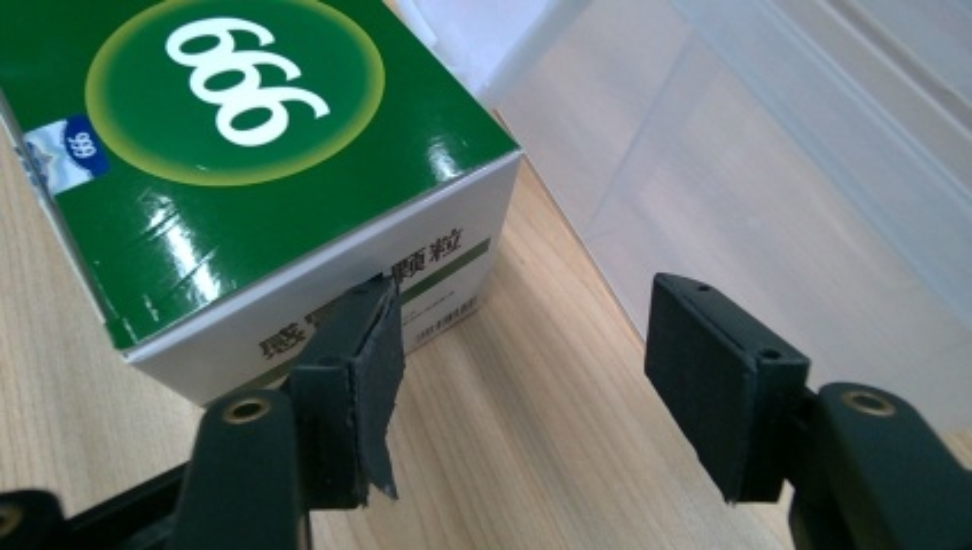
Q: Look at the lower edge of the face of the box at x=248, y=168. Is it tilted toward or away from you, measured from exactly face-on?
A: Toward
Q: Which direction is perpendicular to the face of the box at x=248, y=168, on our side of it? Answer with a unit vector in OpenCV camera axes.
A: x=0.11, y=-0.48, z=-0.87
